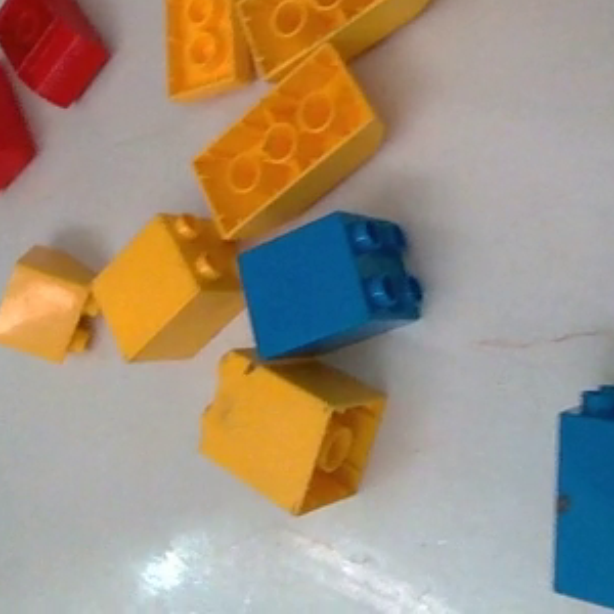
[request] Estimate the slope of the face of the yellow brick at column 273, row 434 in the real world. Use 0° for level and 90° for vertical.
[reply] 1°
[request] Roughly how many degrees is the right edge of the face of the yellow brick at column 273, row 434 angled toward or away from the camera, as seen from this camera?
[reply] 35° toward
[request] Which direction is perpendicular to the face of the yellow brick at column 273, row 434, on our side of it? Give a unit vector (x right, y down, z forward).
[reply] [-0.53, -0.01, -0.85]
